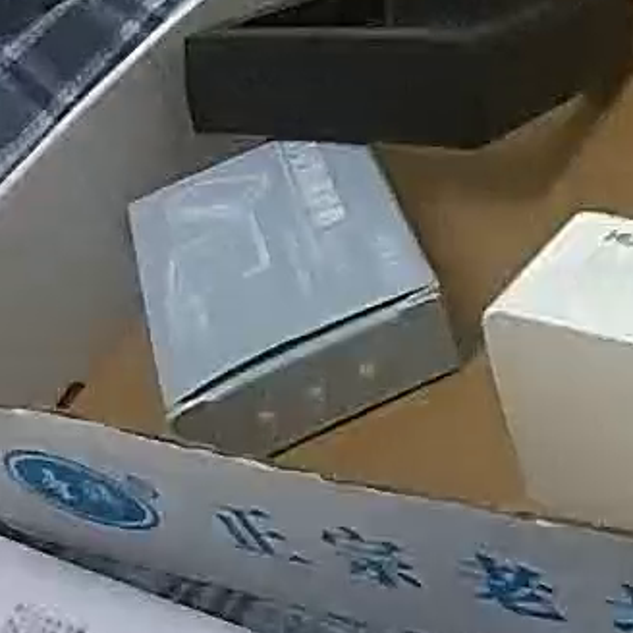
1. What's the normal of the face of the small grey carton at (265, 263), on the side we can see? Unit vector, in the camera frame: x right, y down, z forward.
x=-0.33, y=-0.71, z=-0.62
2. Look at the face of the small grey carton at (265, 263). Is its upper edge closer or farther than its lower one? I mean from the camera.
farther
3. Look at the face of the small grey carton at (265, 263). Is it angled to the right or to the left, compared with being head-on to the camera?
to the left
